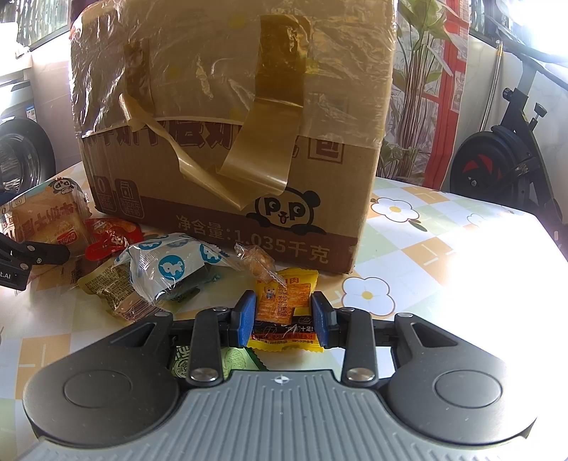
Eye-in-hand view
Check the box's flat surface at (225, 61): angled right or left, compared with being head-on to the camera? left
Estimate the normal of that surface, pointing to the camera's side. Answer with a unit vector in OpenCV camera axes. x=-0.30, y=0.55, z=-0.78
